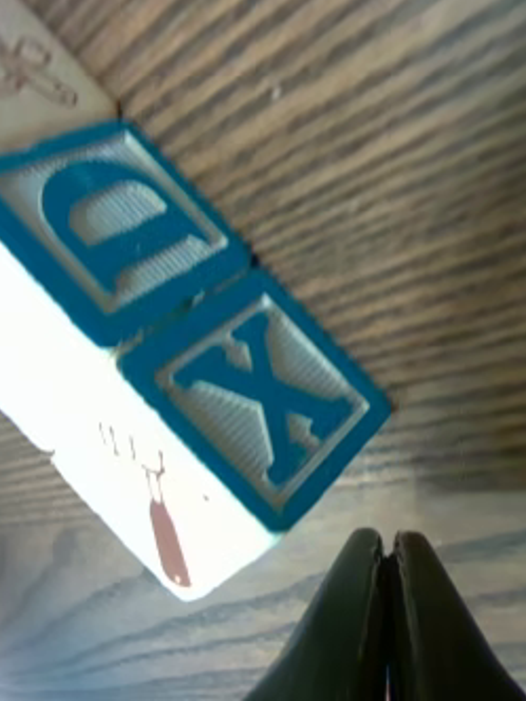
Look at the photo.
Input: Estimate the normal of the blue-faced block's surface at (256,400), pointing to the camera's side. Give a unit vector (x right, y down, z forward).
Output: (0.46, -0.49, -0.74)
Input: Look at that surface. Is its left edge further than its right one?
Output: no
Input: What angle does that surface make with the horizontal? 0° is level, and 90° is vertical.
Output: 88 degrees
